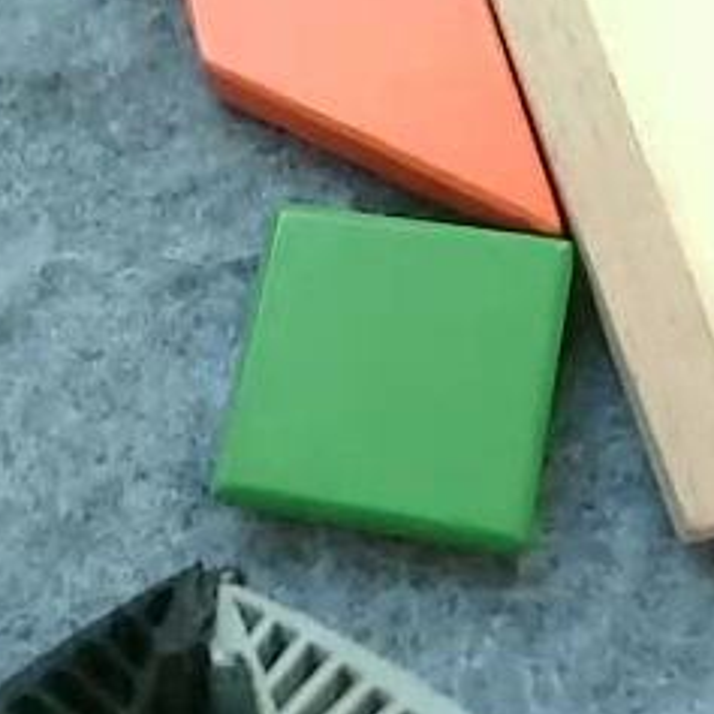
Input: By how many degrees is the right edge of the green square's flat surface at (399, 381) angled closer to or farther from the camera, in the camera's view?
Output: closer by 4 degrees
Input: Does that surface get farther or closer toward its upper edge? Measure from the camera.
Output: farther
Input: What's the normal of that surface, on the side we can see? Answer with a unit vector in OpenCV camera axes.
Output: [-0.10, -0.31, -0.95]
